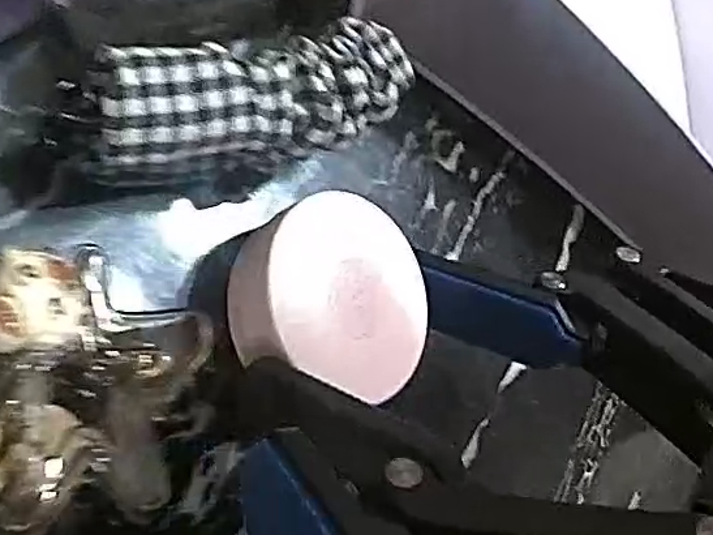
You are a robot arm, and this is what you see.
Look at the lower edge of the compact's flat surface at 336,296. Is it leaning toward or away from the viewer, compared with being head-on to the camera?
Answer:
Toward the viewer
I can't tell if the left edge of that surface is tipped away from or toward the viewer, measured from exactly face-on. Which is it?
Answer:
Toward the viewer
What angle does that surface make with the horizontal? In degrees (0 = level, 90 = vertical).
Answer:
2 degrees
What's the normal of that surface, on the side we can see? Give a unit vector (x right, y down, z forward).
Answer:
[0.63, -0.23, -0.74]
